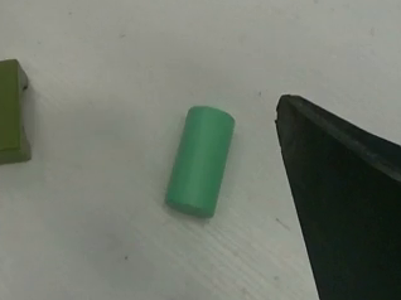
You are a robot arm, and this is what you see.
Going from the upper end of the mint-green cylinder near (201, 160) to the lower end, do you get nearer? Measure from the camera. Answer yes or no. Yes
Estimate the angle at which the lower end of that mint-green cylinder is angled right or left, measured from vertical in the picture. 14 degrees left
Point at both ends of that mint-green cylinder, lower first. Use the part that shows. (188, 214) and (213, 108)
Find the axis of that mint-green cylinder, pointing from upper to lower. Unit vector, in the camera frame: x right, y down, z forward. (-0.25, 0.95, -0.19)
